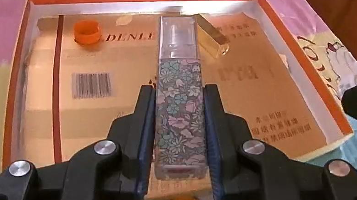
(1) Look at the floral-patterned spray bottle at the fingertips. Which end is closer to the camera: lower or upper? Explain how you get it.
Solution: Ends: upper (175, 16); lower (183, 180)
Axis, lower to upper (right, down, forward): x=-0.04, y=-0.86, z=0.51
Result: Lower
